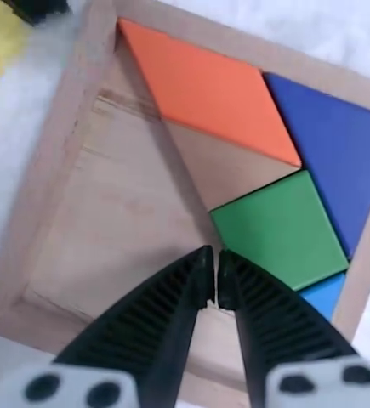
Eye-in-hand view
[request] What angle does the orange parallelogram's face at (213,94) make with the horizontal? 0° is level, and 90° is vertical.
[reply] 3 degrees
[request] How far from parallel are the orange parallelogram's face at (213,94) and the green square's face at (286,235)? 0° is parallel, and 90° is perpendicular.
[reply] 2 degrees
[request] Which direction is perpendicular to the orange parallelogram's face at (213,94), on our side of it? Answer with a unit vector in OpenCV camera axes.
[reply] x=-0.12, y=0.02, z=-0.99
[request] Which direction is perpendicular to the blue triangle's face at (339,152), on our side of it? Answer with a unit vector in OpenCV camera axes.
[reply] x=-0.08, y=0.03, z=-1.00
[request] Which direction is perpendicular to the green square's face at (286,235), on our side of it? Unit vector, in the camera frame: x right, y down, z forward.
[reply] x=-0.13, y=0.05, z=-0.99
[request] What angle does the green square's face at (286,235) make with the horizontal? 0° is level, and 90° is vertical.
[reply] 3 degrees
